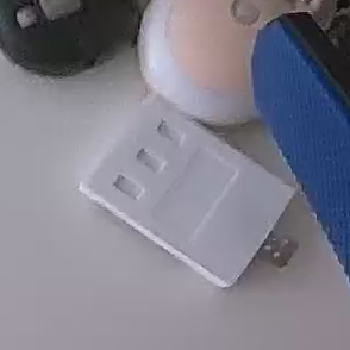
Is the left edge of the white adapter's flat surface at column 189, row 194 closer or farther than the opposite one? Closer
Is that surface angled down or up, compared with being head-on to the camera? Up
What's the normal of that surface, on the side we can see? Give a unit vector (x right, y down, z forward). [0.20, -0.20, -0.96]
